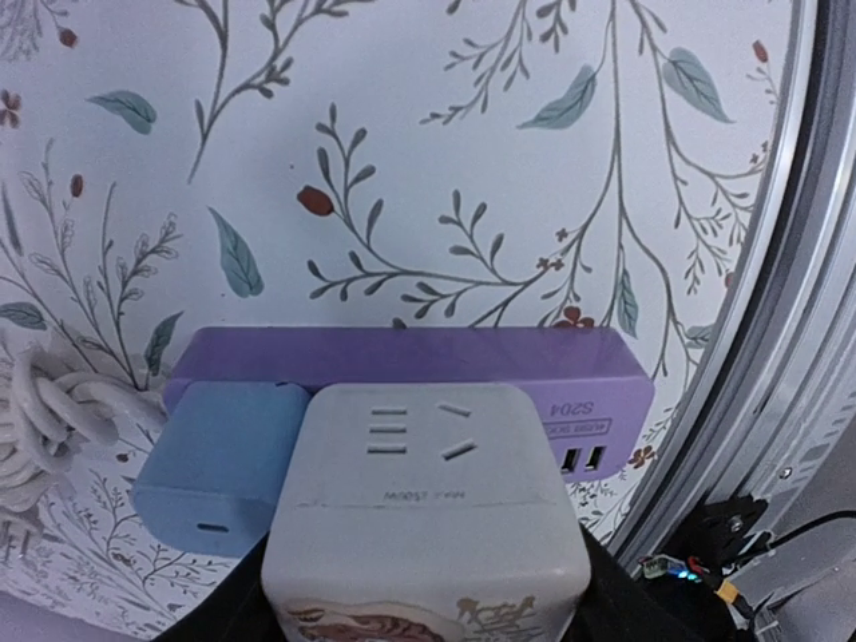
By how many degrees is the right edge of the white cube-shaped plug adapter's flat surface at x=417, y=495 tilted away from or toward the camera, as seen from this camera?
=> 0°
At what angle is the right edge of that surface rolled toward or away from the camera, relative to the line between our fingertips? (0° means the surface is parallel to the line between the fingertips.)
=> 1° away
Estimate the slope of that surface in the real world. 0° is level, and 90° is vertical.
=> 84°
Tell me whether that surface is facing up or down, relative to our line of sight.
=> up
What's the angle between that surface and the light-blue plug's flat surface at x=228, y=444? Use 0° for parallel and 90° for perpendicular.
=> 7°
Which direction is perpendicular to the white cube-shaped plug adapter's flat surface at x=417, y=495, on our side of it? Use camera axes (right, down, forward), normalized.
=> [0.01, -0.91, -0.42]
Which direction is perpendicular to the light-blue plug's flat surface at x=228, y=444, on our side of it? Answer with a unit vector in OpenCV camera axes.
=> [0.01, -0.85, -0.52]
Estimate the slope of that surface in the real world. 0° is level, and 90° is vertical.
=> 89°
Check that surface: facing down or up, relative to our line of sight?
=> up
